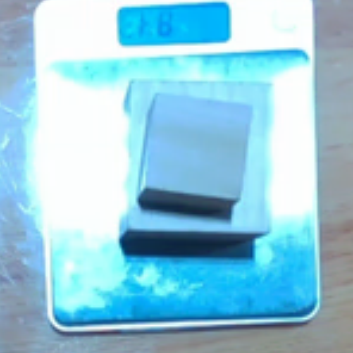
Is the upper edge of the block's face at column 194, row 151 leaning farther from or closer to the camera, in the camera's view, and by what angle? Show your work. Normal (right, down, forward): (0.07, -0.10, -0.99)
Result: Farther from the camera by 7°.
